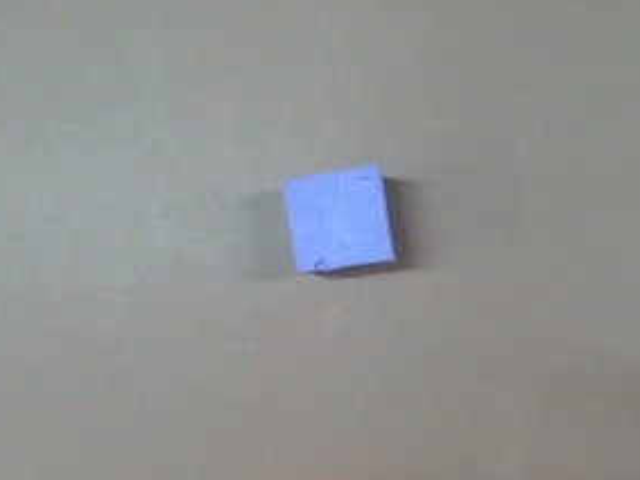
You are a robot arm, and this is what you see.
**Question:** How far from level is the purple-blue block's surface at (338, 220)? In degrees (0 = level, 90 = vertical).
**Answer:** 1°.

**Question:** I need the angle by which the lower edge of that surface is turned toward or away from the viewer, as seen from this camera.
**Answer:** Toward the viewer by 3°.

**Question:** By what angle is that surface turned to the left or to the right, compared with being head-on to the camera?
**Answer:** To the left by 7°.

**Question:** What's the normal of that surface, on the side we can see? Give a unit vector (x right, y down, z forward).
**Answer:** [-0.15, -0.03, -0.99]

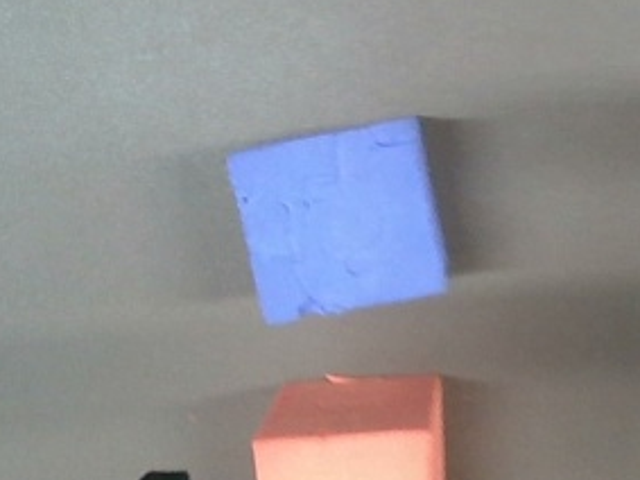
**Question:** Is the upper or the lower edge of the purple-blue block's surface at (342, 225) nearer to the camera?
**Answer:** The upper edge.

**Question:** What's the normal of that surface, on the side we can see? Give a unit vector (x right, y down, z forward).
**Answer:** [-0.15, 0.20, -0.97]

